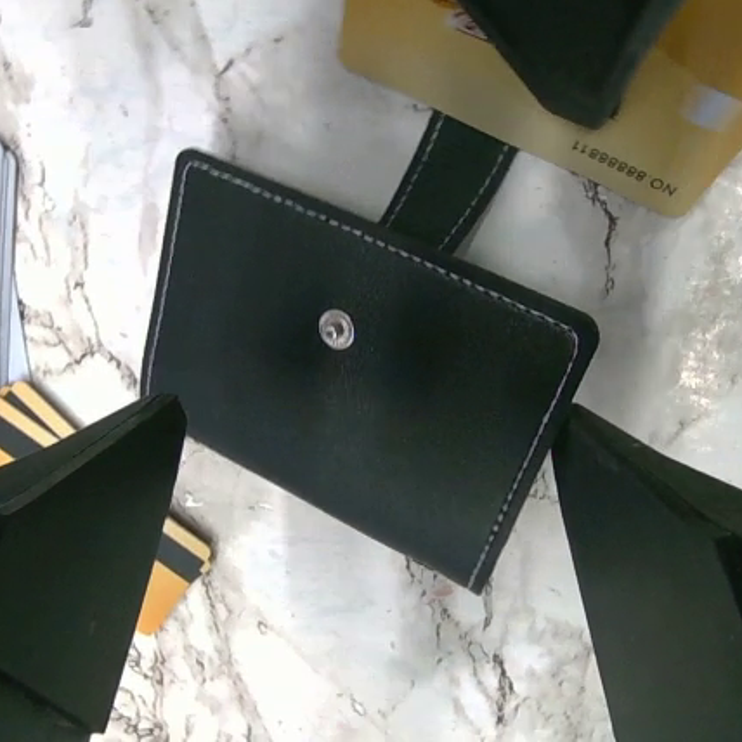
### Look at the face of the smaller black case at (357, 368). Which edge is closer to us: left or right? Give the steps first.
Normal (right, down, forward): x=-0.35, y=0.35, z=-0.87
Result: Right

